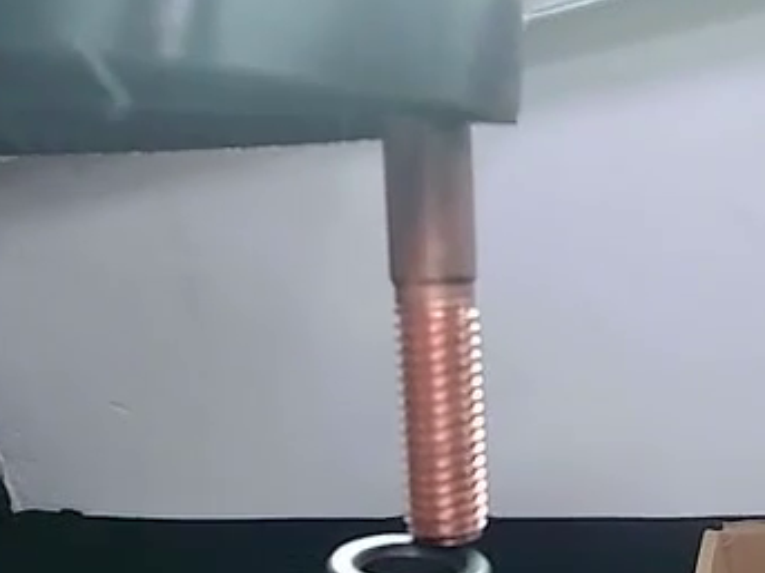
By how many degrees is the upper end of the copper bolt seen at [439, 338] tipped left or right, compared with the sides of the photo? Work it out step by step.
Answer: Ends: upper [421, 119]; lower [456, 545]
Result: Left by 5 degrees.
